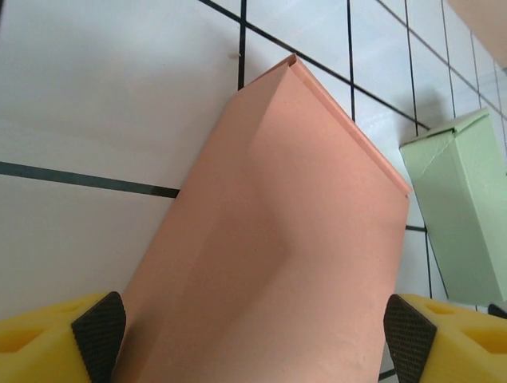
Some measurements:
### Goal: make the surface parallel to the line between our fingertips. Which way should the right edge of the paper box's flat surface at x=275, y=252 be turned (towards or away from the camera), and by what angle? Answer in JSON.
{"turn": "towards", "degrees": 39}

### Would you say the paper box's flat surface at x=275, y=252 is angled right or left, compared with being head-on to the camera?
Right.

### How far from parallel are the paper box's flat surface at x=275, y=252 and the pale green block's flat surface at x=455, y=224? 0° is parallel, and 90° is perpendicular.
88°.

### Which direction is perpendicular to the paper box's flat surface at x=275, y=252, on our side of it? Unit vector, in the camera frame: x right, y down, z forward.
[0.63, -0.16, -0.76]

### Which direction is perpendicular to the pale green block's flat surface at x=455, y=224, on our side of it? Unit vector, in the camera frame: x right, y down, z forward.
[-0.70, 0.38, -0.61]

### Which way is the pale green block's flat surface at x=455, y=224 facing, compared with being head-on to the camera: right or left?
Left.

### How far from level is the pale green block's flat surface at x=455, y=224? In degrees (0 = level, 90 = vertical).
89°.

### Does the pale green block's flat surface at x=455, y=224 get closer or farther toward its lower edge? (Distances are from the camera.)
Farther.

